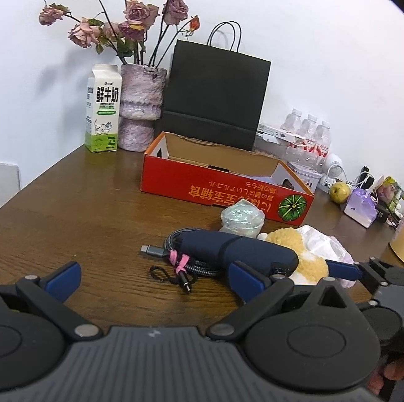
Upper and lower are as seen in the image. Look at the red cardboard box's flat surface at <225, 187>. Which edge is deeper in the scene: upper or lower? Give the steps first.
Normal (right, down, forward): x=-0.01, y=0.49, z=-0.87
Result: Lower
